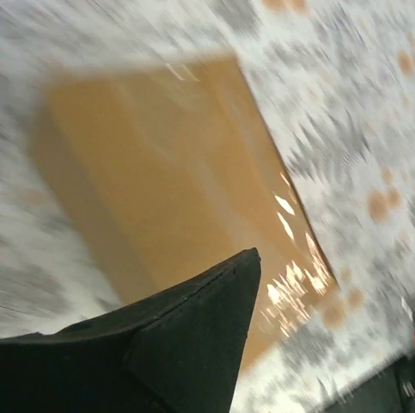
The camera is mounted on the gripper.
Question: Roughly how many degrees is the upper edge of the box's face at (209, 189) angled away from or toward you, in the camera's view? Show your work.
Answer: Normal (right, down, forward): (0.37, -0.08, -0.93)
Result: 7 deg away from me

